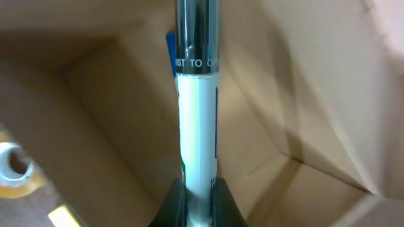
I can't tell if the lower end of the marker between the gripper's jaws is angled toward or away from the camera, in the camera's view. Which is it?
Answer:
Away
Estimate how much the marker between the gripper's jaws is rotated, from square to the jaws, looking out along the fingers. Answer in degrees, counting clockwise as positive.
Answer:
0
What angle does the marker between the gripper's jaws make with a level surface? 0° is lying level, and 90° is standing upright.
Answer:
11°
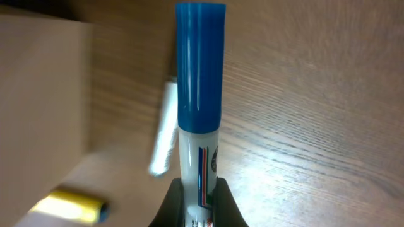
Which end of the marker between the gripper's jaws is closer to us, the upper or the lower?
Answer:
Upper
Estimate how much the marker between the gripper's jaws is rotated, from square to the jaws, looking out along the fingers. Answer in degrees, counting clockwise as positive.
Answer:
0
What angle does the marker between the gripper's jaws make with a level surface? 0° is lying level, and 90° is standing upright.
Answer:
1°
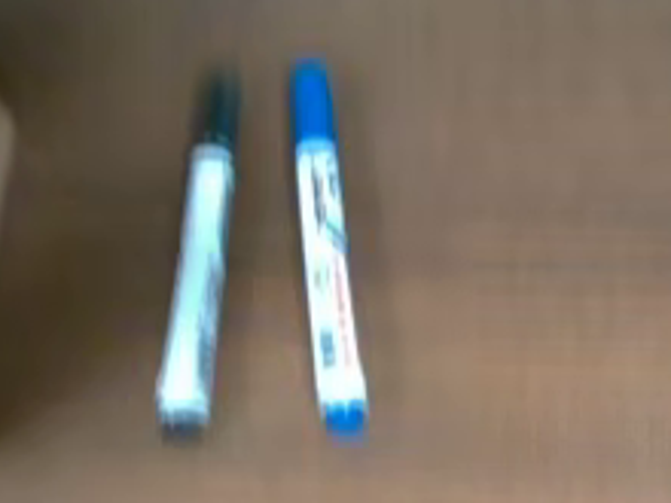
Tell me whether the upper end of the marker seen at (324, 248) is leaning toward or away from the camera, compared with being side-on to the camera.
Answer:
Away
